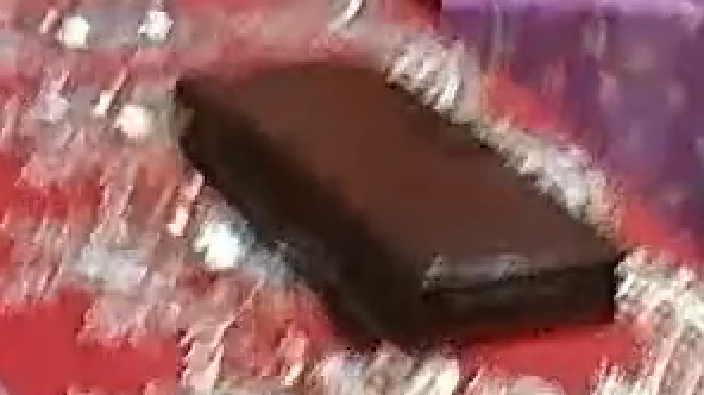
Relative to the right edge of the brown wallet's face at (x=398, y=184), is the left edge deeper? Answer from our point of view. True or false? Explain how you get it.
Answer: Normal (right, down, forward): [0.08, -0.91, -0.41]
Result: False
